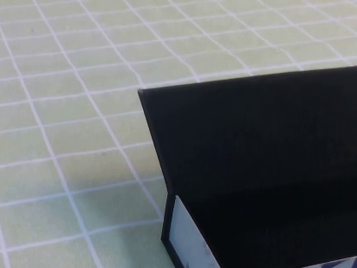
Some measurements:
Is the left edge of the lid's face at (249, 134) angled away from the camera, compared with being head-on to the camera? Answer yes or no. No
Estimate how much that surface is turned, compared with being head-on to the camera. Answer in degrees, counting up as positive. 17
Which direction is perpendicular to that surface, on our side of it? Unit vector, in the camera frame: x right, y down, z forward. [0.32, -0.27, -0.91]
